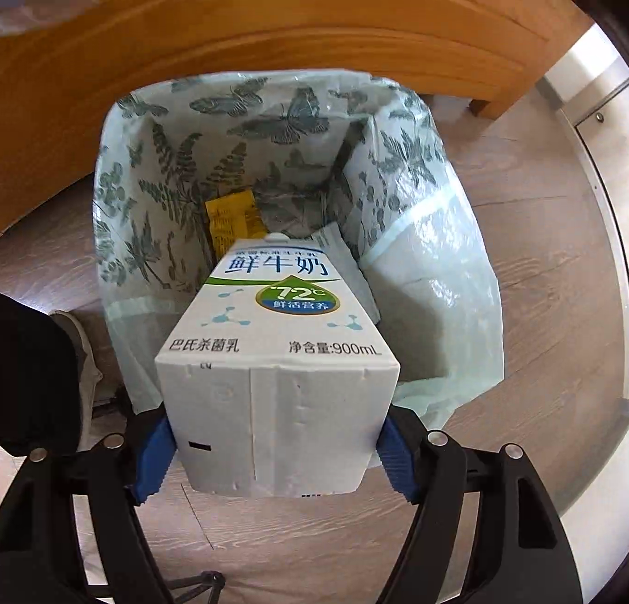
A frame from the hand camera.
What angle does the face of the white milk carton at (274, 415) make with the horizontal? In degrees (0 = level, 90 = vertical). 23°.
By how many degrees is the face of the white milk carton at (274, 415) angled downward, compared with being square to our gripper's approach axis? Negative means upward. 5
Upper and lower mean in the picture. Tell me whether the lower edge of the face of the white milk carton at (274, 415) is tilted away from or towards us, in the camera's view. Away.
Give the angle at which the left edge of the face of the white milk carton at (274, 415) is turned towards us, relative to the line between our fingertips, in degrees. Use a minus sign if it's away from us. -1
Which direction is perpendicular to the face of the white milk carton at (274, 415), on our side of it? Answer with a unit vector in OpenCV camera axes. x=0.12, y=0.31, z=-0.94
